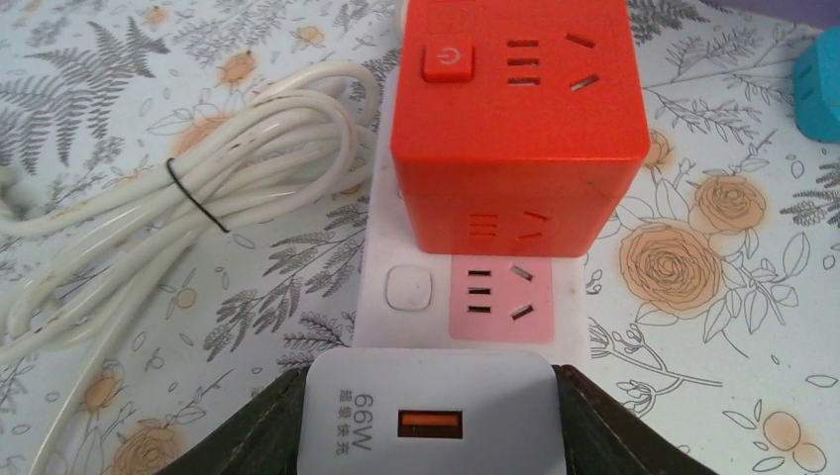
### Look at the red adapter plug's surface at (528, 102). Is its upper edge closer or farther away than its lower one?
farther away

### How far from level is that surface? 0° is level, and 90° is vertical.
0°

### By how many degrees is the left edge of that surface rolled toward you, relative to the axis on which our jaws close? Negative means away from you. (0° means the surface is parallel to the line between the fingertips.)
-5

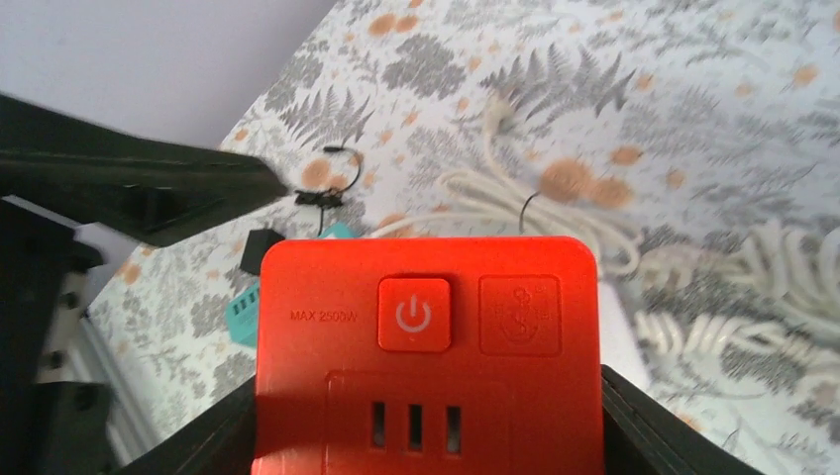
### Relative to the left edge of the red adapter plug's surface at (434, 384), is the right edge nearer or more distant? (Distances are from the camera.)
nearer

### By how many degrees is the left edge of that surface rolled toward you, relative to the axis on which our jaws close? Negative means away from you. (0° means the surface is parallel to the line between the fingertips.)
-8

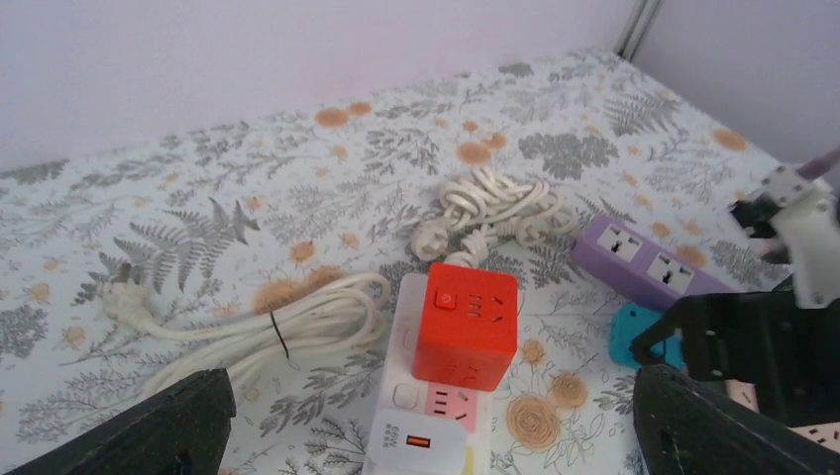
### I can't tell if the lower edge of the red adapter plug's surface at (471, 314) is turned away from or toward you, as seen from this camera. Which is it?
toward me

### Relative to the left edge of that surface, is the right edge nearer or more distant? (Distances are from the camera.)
more distant

